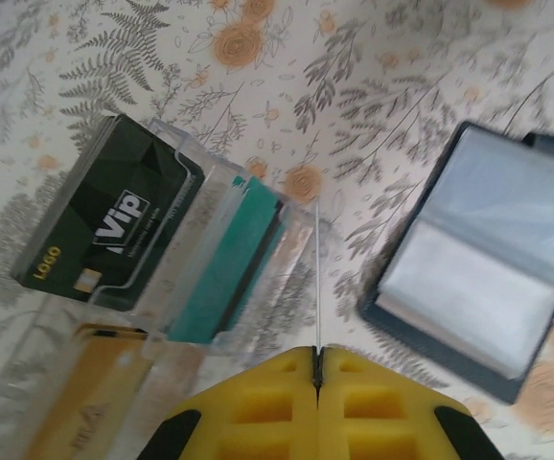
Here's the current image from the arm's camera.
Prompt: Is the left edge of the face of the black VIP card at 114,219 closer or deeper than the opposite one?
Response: closer

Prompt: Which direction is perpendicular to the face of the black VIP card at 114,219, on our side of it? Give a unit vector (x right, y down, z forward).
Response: x=0.64, y=0.23, z=-0.74

